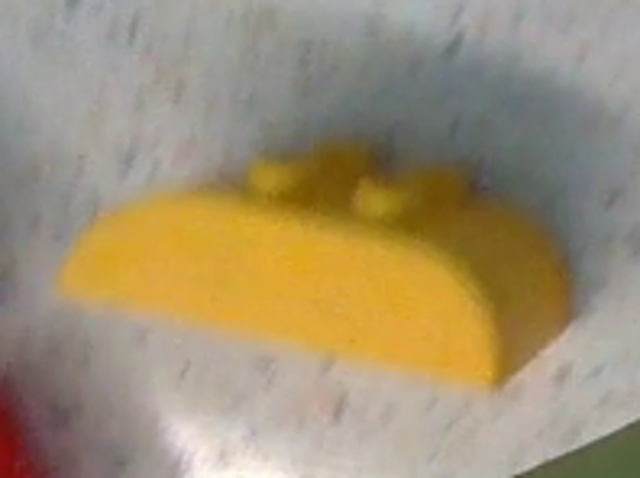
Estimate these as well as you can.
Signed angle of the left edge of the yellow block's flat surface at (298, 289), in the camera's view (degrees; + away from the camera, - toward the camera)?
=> 28
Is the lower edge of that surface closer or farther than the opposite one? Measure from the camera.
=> Farther
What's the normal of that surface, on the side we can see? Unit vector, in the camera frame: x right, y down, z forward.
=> [-0.45, 0.21, -0.87]
